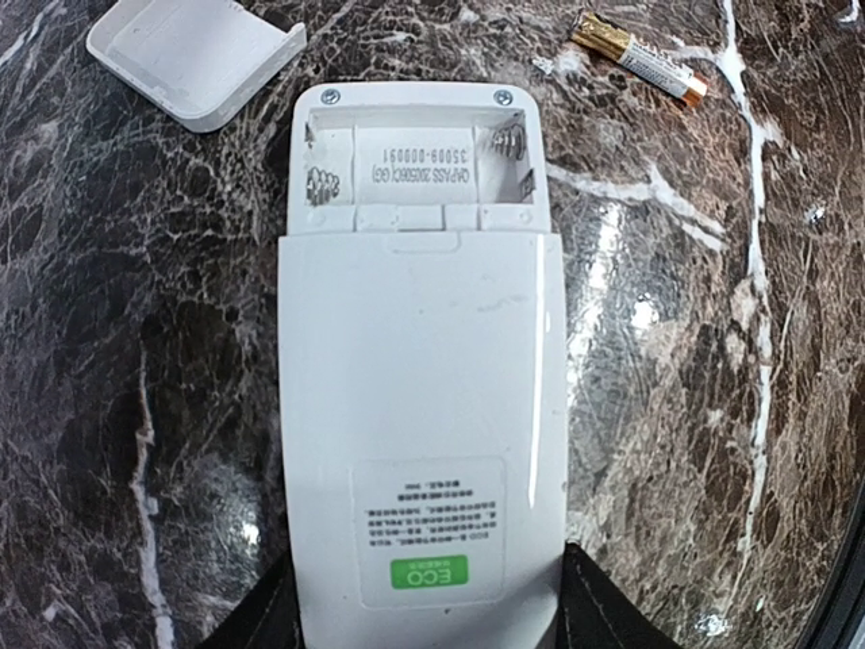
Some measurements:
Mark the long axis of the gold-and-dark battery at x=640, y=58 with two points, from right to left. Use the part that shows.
x=703, y=98 and x=575, y=23

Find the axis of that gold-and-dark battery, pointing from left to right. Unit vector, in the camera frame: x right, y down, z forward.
(0.92, 0.36, 0.11)

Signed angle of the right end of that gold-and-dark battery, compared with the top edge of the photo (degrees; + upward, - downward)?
-30

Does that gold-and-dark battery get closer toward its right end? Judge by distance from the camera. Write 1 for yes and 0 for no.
0

